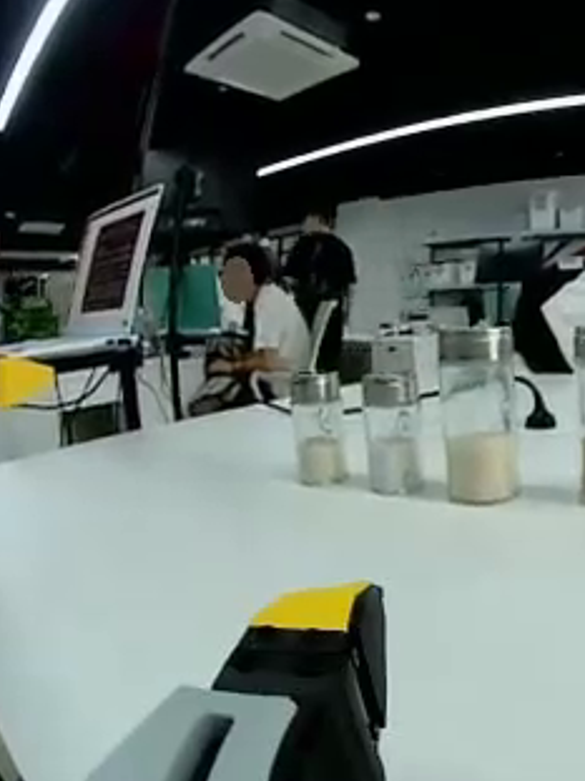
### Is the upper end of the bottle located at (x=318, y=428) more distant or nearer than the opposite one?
nearer

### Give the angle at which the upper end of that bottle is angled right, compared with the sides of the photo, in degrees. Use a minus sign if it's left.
-5

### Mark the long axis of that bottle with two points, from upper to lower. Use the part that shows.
(x=314, y=372) and (x=325, y=484)

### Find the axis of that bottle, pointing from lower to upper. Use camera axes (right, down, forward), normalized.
(-0.06, -0.99, -0.09)

